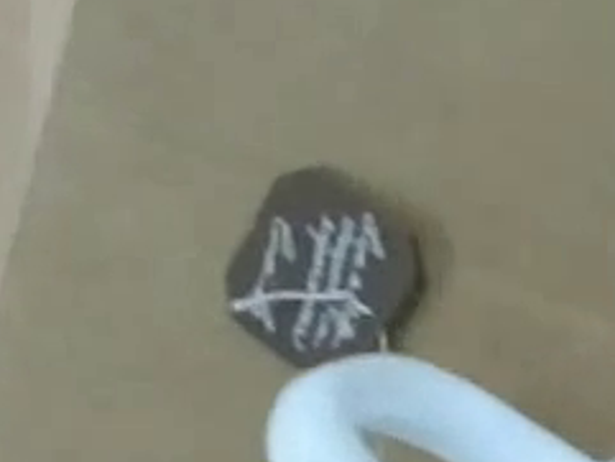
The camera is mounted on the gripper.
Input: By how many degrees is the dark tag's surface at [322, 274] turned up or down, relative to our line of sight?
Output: 2° down
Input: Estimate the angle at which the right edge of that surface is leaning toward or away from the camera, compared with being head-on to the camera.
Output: 29° toward the camera
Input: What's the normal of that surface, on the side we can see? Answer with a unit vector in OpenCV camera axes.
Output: [-0.49, 0.01, -0.87]
